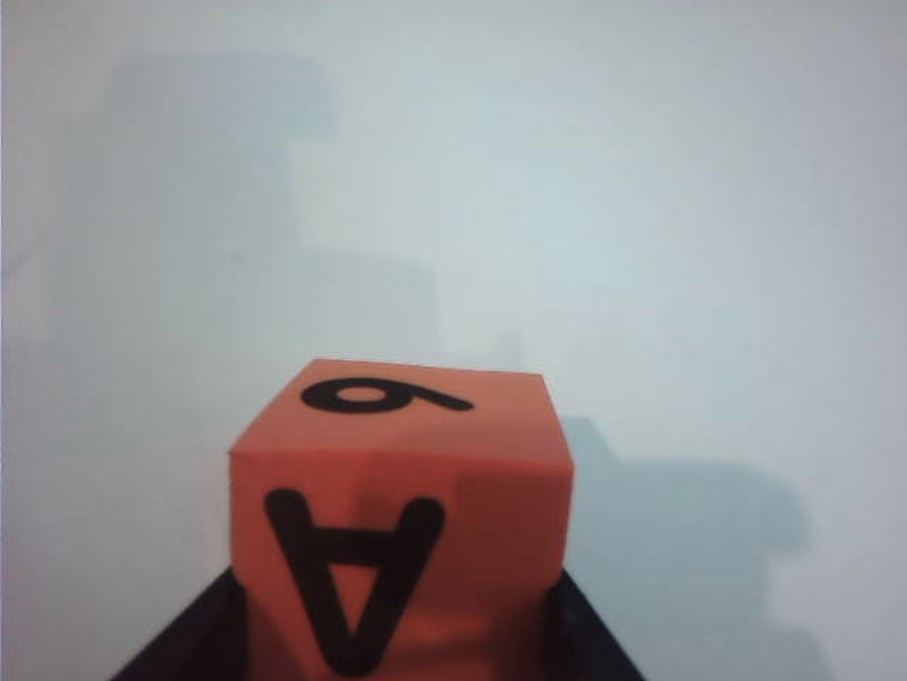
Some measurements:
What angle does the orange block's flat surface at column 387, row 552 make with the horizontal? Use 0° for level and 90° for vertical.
5 degrees

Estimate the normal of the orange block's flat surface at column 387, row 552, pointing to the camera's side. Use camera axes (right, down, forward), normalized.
[-0.02, -0.14, -0.99]

